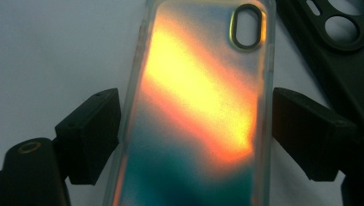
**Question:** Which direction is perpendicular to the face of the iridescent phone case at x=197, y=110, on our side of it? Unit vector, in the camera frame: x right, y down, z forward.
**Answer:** [-0.01, -0.23, -0.97]

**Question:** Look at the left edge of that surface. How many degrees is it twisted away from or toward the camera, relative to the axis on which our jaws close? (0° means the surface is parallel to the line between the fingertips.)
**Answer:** Away by 1°.

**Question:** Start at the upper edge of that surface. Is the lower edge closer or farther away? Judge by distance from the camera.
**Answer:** Closer.

